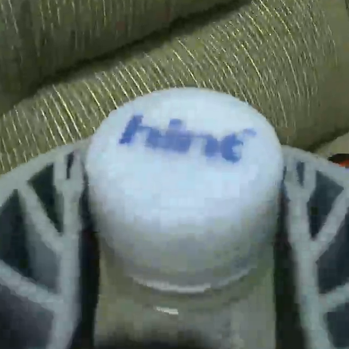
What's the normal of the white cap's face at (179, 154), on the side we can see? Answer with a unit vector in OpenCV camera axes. x=-0.01, y=-0.53, z=-0.85
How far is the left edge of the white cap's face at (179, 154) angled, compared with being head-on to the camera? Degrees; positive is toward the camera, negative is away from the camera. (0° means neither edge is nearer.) 0
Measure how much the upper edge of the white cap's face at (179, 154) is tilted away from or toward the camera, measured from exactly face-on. Away by 34 degrees
